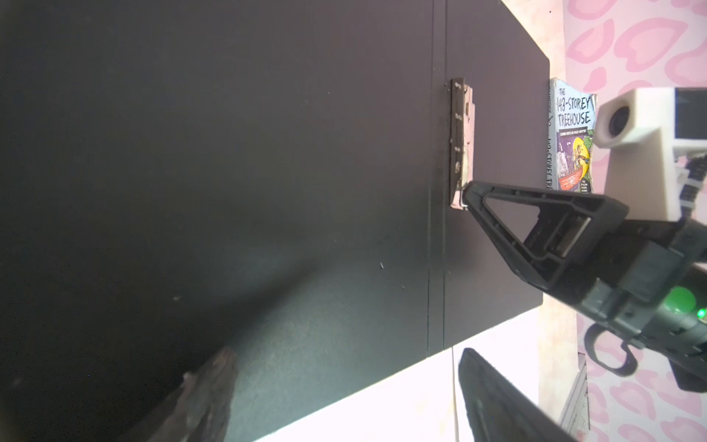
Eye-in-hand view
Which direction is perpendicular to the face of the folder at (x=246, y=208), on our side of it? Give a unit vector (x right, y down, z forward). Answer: (0.64, -0.01, -0.77)
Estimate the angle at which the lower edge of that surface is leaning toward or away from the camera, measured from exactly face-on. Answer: toward by 3 deg
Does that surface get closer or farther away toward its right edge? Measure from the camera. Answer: farther away
